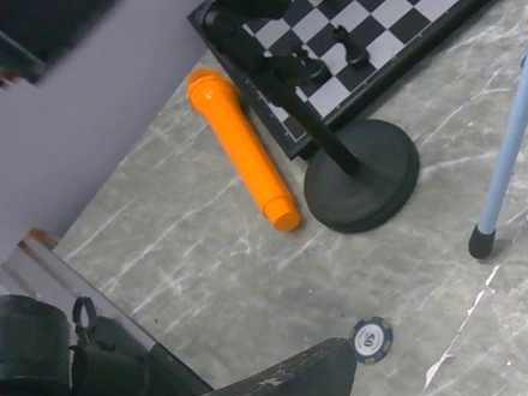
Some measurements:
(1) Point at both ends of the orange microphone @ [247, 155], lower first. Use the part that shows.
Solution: [292, 231] and [196, 68]
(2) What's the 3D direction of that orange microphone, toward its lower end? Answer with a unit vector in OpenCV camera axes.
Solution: [0.33, 0.65, -0.68]
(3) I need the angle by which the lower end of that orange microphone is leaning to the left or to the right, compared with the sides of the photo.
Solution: to the right by 31°
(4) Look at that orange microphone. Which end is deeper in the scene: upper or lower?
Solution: the upper end
